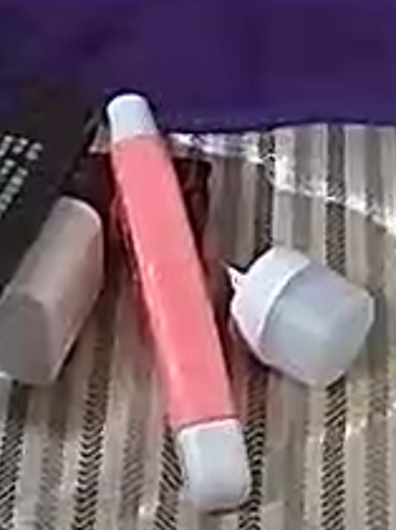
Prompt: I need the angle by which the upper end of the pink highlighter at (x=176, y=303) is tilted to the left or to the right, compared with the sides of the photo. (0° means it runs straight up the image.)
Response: 14 degrees left.

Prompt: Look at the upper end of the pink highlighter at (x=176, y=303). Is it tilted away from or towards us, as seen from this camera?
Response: Away.

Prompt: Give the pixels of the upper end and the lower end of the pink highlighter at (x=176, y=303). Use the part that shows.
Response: (x=123, y=94) and (x=229, y=511)

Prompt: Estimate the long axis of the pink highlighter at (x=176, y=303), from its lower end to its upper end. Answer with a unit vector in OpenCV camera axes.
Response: [-0.23, -0.87, 0.43]

